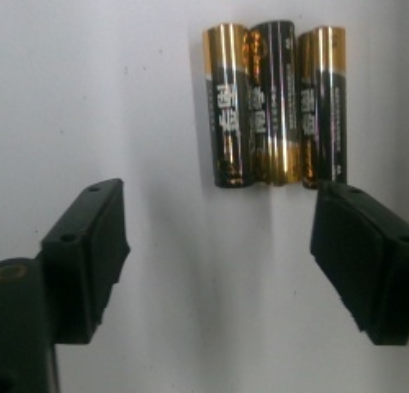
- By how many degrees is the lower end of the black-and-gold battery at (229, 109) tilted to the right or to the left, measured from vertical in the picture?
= Right by 6 deg
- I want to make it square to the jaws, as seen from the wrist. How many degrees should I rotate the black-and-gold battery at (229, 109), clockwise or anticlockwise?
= Turn it clockwise by 7 deg
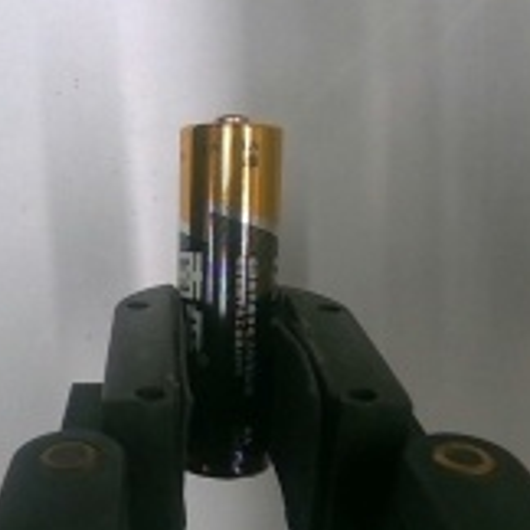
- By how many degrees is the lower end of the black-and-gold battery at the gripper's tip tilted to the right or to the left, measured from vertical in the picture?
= 0 deg
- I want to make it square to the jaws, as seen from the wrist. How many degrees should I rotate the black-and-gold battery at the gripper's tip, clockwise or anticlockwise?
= Turn it clockwise by 2 deg
